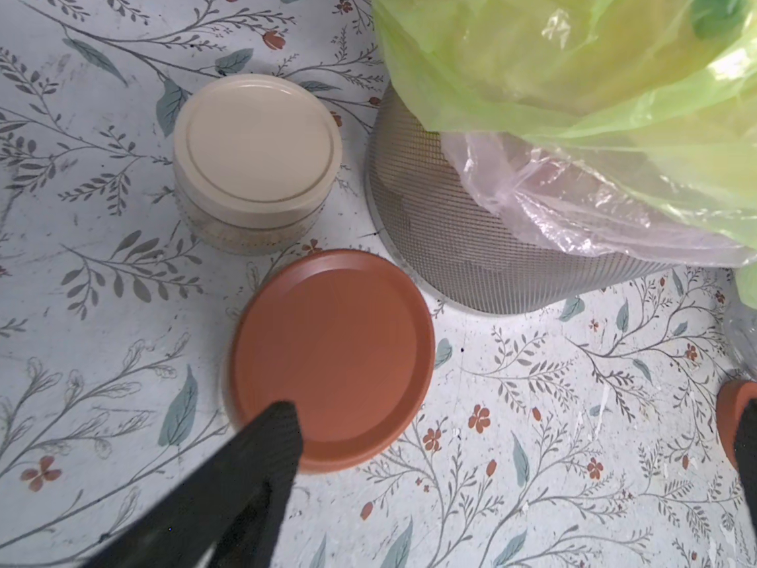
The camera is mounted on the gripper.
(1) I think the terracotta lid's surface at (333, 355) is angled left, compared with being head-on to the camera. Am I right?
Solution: nope
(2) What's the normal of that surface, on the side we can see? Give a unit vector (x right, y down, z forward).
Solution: [0.27, -0.25, -0.93]
